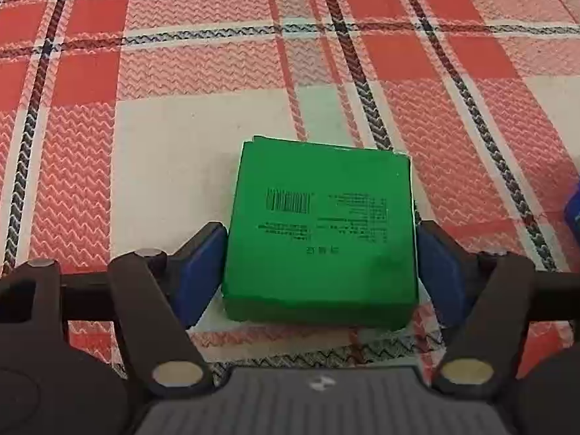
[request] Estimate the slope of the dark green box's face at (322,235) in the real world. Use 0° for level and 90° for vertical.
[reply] 2 degrees
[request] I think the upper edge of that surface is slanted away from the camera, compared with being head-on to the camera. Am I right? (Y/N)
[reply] Y
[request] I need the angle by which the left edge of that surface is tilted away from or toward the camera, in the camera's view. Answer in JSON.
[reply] {"direction": "toward", "degrees": 5}
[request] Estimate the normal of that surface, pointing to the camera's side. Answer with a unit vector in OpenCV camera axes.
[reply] [0.02, -0.47, -0.88]
